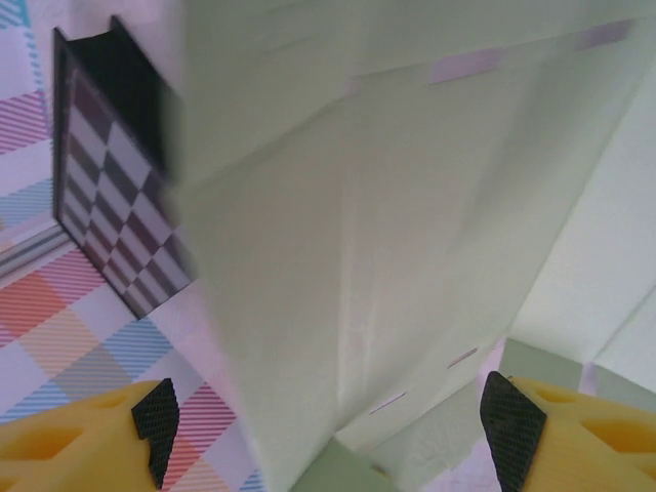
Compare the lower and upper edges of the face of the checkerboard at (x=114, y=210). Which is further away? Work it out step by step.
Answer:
Normal (right, down, forward): (-0.59, 0.54, -0.60)
Result: the lower edge
